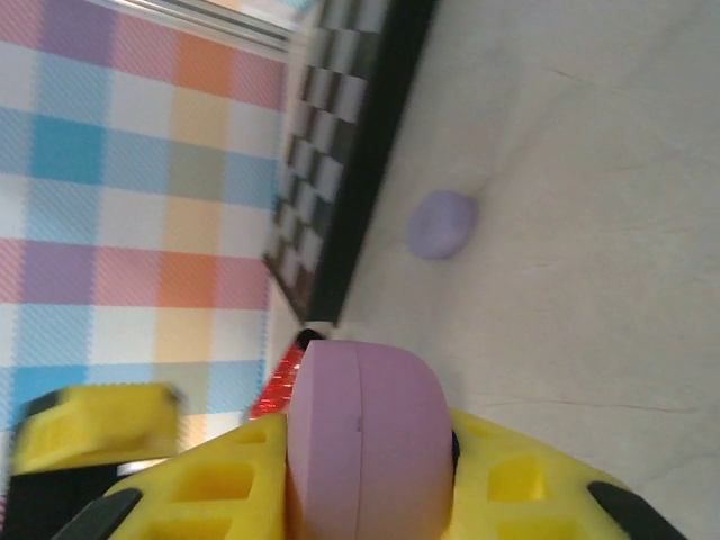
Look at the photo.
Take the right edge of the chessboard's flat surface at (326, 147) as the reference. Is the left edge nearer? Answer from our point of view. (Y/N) N
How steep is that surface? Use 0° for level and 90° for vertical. 1 deg
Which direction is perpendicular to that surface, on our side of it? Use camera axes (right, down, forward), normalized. x=-0.86, y=-0.06, z=-0.51
